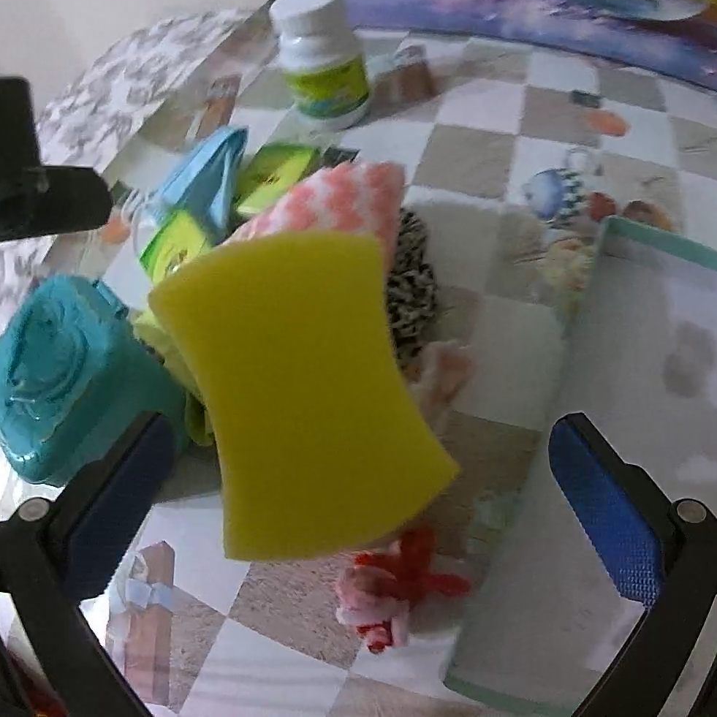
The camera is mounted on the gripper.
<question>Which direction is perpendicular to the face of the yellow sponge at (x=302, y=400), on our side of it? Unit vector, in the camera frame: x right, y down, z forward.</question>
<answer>x=0.27, y=-0.12, z=-0.95</answer>
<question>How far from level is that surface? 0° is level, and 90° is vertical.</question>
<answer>30 deg.</answer>
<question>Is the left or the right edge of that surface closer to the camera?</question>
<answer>Left.</answer>
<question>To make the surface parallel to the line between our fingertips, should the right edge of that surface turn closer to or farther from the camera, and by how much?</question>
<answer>Turn it 16 deg closer to the camera.</answer>
